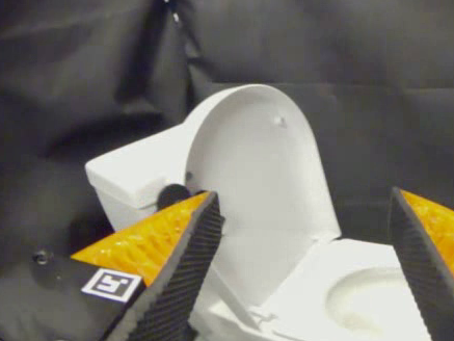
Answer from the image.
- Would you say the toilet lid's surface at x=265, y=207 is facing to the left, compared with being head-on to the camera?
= No
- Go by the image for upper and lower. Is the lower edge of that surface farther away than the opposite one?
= Yes
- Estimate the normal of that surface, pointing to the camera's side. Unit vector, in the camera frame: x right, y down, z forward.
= x=0.74, y=0.12, z=-0.67
